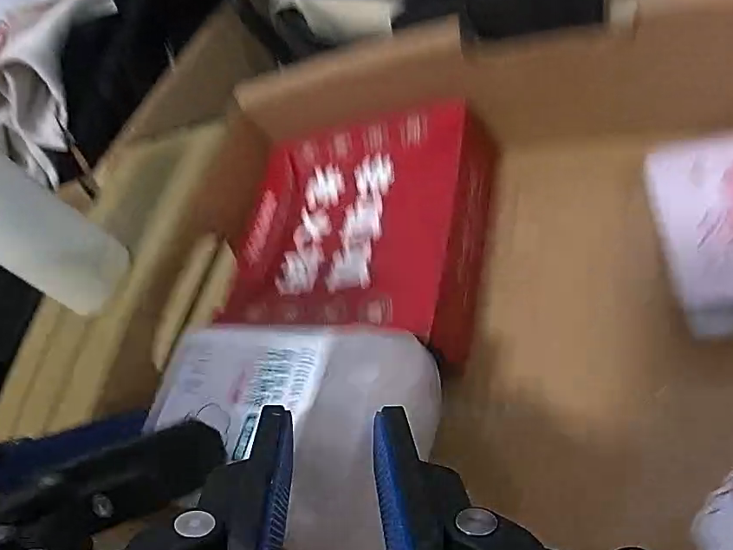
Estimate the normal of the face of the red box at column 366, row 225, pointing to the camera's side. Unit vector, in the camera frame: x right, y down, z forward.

[-0.50, -0.46, -0.73]

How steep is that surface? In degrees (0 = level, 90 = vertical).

1°

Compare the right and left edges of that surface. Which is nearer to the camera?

the right edge

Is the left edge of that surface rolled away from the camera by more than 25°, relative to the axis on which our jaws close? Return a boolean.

true

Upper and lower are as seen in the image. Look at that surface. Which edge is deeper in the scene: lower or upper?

the upper edge

